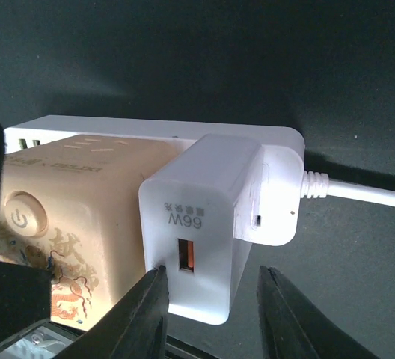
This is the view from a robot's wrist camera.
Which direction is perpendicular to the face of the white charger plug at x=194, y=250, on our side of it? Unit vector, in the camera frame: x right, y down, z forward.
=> (-0.36, 0.32, -0.88)
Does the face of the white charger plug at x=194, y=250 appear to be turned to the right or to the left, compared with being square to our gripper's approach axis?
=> left
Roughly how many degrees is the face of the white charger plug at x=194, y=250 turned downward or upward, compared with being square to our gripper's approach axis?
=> 6° up
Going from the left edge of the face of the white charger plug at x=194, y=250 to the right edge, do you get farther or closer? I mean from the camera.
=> closer
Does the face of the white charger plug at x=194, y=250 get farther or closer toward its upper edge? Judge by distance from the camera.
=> closer
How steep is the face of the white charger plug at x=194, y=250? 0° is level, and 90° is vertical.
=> 5°
